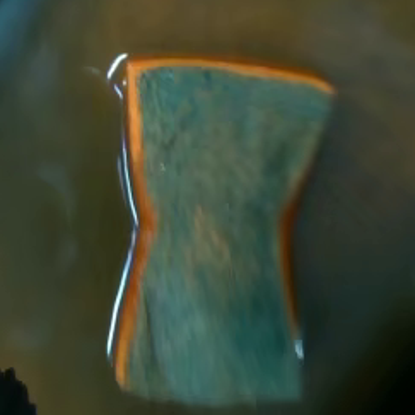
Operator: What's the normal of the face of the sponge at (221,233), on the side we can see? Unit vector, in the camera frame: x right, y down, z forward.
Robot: x=0.08, y=0.24, z=-0.97
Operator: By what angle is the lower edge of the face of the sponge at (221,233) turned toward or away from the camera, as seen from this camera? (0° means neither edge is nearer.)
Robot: 16 degrees away from the camera
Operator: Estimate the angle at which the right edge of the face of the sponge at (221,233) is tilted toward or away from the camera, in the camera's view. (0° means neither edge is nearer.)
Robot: 6 degrees away from the camera
